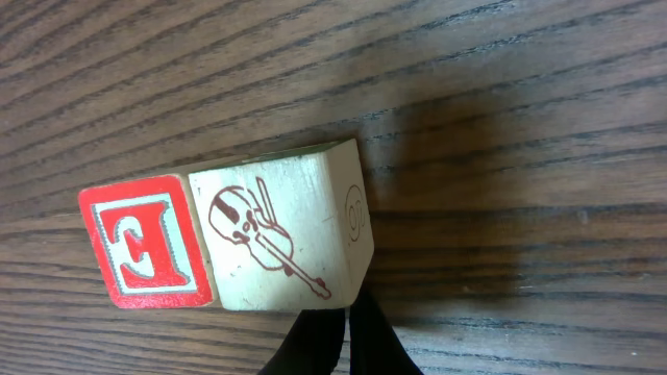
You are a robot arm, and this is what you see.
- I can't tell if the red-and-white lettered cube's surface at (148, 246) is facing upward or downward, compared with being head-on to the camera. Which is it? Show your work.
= Normal (right, down, forward): x=-0.25, y=0.21, z=-0.94
Result: Downward.
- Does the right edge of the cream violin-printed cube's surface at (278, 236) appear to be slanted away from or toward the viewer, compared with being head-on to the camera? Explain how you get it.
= Normal (right, down, forward): x=-0.24, y=0.22, z=-0.94
Result: Toward the viewer.
